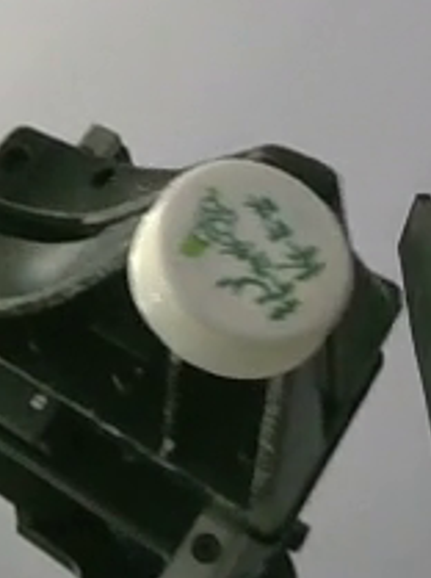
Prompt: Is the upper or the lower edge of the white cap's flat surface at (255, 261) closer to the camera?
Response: Lower

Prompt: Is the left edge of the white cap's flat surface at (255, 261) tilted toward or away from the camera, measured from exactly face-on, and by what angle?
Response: 10° toward

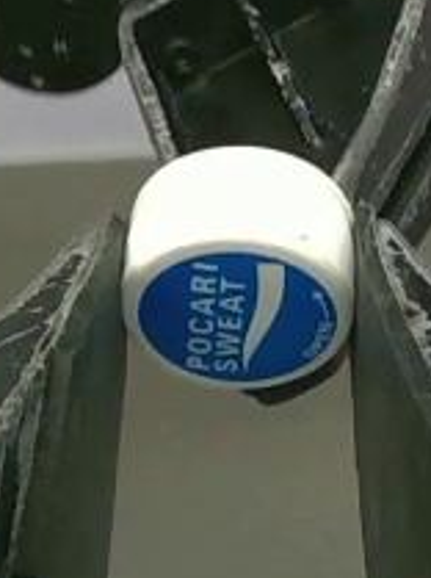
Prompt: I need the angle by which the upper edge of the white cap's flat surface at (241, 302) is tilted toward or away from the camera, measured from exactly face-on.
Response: 34° toward

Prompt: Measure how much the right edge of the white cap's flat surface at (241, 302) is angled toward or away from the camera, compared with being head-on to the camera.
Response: 0°

